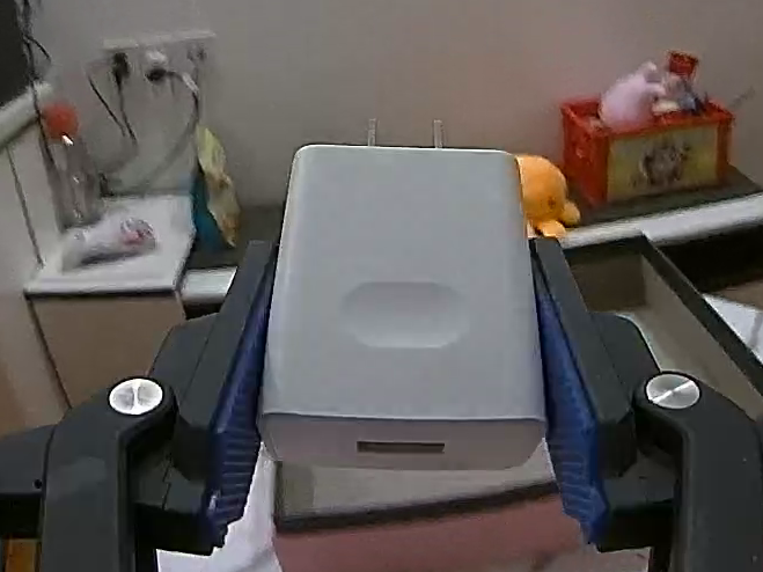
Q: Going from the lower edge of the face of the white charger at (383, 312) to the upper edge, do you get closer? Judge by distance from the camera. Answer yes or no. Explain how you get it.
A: Normal (right, down, forward): (-0.05, -0.53, -0.85)
Result: No.
